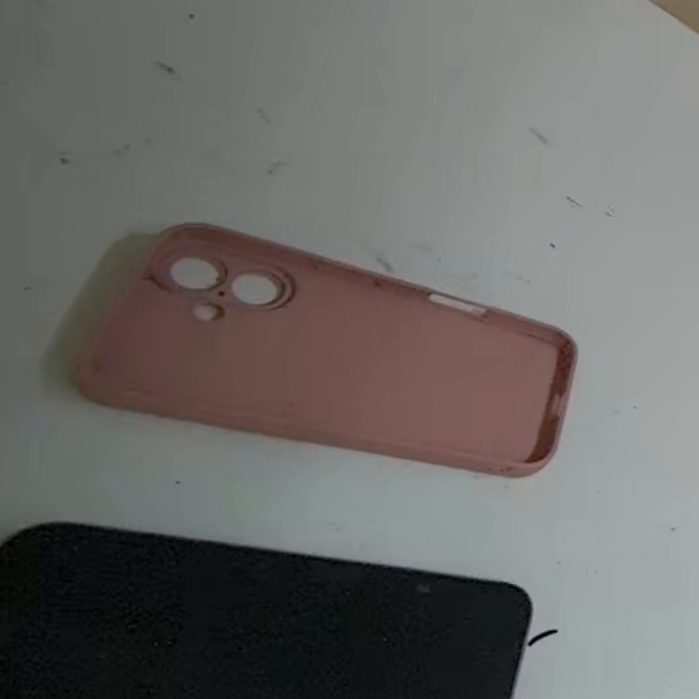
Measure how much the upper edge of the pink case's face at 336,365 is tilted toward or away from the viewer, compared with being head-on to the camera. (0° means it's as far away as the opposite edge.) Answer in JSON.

{"direction": "away", "degrees": 31}

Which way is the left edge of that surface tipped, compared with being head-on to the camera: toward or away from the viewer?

Toward.

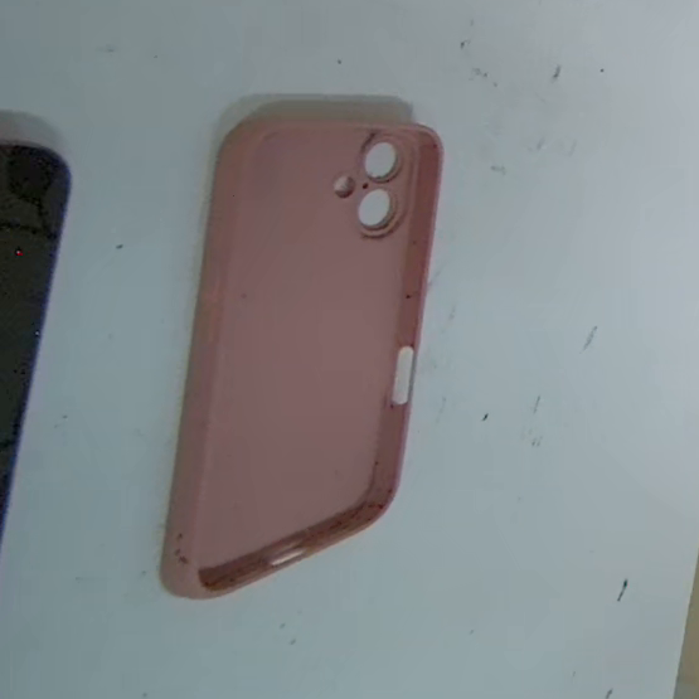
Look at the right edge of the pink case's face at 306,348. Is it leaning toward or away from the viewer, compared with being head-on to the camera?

Away.

